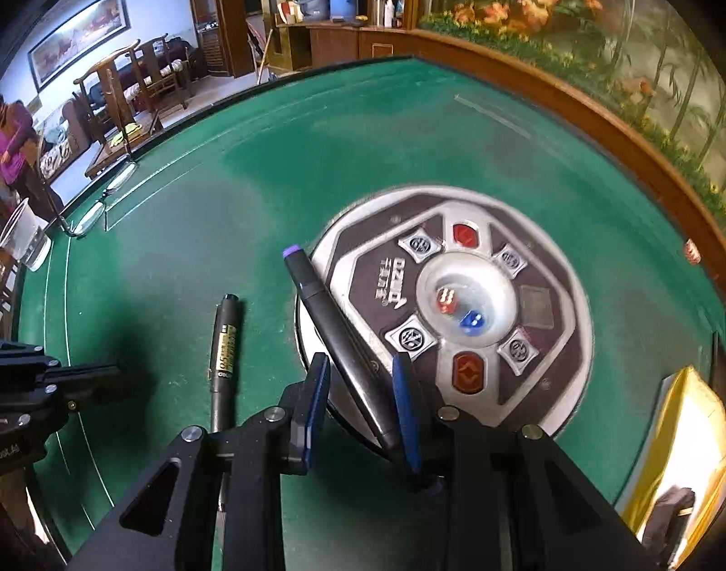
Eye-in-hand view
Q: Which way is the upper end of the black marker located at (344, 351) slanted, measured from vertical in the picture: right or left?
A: left
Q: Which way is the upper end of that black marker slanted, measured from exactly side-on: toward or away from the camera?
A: away
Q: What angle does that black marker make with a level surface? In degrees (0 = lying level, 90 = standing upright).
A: 2 degrees
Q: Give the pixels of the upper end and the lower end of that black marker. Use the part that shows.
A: (291, 246) and (401, 453)
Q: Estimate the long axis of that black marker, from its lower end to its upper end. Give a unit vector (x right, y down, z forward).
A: (-0.47, -0.75, 0.47)
